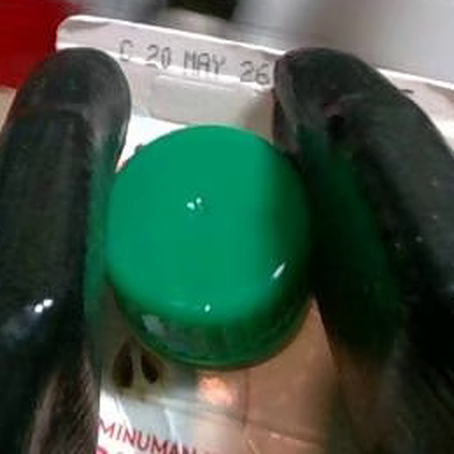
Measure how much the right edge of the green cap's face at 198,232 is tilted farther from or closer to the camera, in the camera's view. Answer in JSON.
{"direction": "none", "degrees": 0}
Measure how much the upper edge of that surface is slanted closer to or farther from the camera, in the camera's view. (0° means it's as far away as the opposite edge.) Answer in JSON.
{"direction": "farther", "degrees": 28}
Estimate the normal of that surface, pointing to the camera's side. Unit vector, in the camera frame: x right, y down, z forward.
(0.04, -0.48, -0.88)
